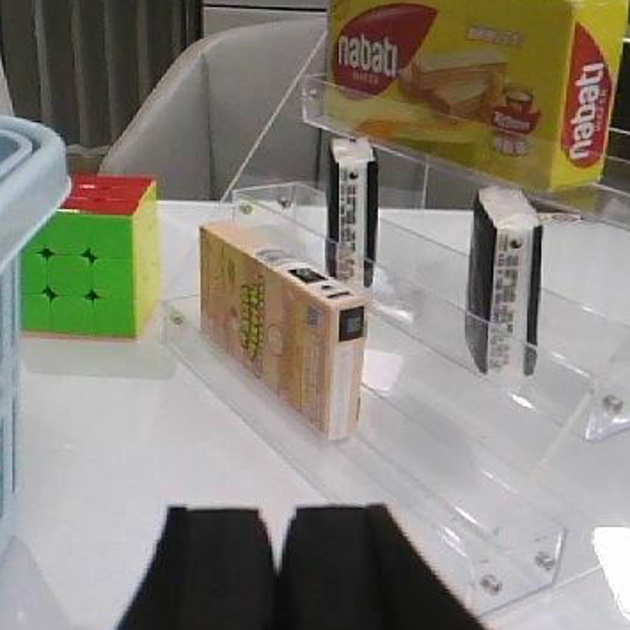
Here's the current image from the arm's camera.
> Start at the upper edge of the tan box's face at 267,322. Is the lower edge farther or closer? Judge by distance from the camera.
Farther
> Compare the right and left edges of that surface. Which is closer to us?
The right edge
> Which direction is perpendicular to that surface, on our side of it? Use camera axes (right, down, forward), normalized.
x=-0.83, y=0.18, z=-0.52
